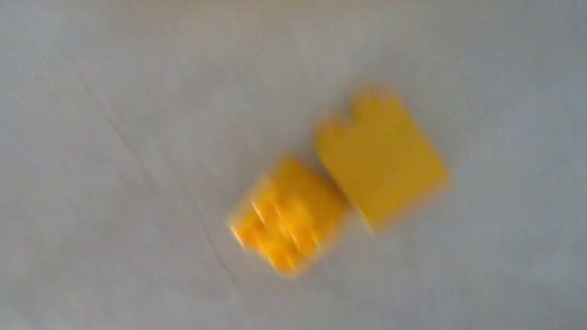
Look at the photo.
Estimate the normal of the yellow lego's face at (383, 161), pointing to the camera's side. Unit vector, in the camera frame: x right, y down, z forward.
x=0.05, y=0.05, z=-1.00
